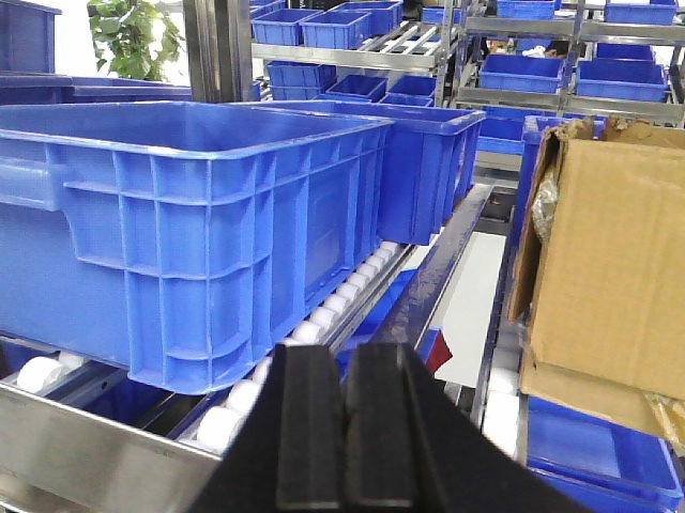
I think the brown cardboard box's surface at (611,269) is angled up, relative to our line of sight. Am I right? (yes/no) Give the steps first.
Normal (right, down, forward): x=-0.43, y=0.22, z=-0.87
Result: no
